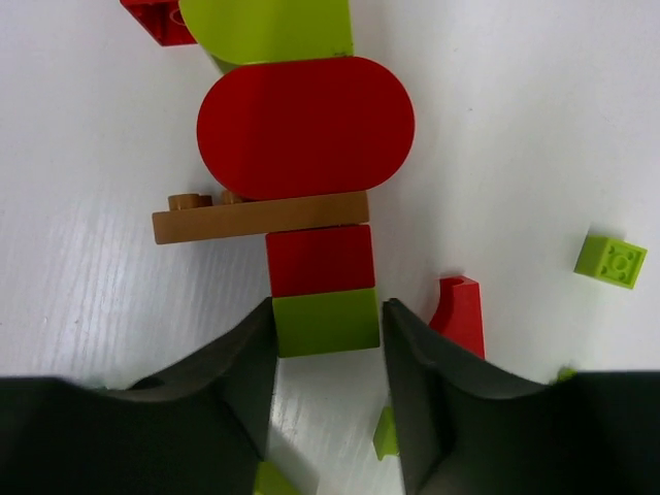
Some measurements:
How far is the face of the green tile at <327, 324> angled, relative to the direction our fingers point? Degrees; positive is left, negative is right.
-6
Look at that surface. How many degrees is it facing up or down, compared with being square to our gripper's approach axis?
Up by 40°
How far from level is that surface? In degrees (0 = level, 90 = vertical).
3°
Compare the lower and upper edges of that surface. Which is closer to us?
Upper
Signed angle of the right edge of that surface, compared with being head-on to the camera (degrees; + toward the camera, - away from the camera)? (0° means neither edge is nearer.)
-4
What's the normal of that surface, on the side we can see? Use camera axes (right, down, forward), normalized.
[0.07, 0.15, -0.99]
